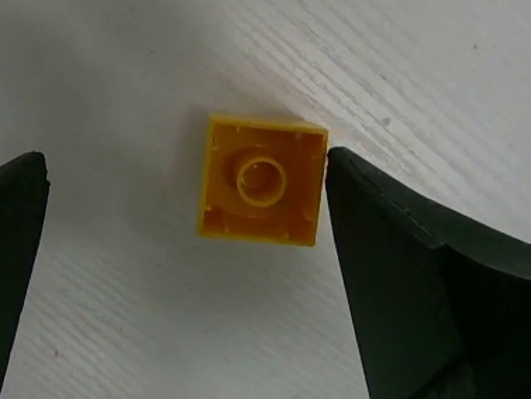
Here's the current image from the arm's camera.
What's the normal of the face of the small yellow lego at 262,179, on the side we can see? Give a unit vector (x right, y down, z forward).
(-0.03, 0.17, -0.98)

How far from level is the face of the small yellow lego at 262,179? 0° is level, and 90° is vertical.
11 degrees

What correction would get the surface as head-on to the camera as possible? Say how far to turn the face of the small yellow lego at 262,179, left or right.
turn it right by 2 degrees

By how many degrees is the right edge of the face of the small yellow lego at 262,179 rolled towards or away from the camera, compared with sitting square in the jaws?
towards by 8 degrees

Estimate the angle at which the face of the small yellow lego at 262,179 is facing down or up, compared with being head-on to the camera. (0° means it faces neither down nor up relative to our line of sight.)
down by 8 degrees

